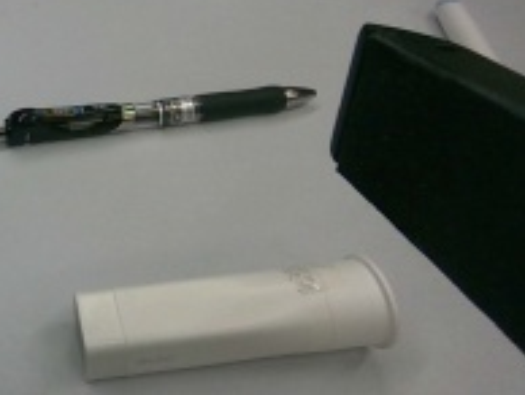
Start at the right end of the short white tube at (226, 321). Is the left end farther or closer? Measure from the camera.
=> closer
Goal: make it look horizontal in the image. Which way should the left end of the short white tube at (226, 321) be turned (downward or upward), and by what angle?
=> turn it 6° up
